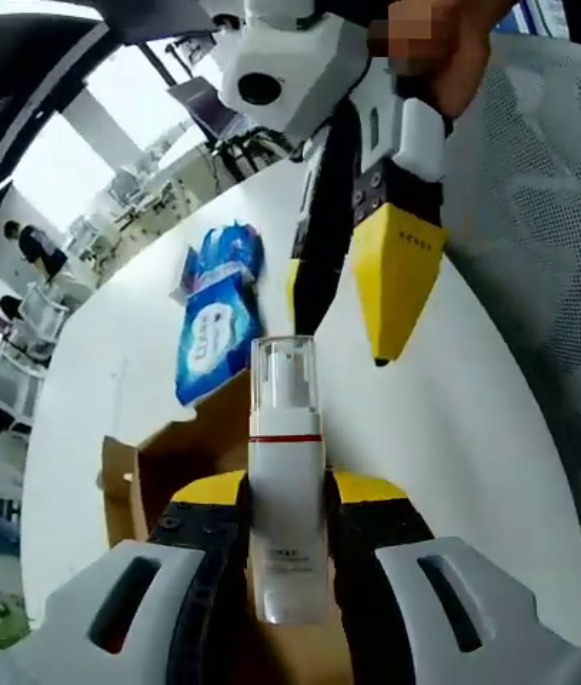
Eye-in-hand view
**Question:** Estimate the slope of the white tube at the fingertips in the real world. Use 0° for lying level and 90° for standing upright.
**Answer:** 8 degrees

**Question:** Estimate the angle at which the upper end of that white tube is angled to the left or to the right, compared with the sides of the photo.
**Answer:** 1 degree left

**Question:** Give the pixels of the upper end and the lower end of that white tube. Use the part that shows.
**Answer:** (286, 337) and (291, 624)

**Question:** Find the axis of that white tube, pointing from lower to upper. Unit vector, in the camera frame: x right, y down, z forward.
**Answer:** [-0.02, -0.90, 0.43]

